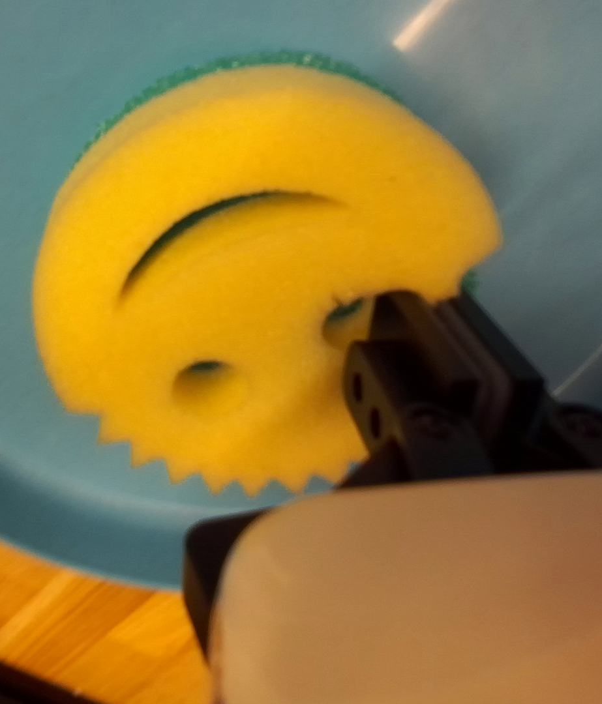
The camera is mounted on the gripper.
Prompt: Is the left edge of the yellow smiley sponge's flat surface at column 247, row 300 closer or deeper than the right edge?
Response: closer

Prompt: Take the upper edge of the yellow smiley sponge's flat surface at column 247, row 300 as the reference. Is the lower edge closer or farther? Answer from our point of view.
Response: farther

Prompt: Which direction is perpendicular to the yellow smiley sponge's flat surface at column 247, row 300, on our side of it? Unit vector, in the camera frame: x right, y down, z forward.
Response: x=0.19, y=0.58, z=-0.79

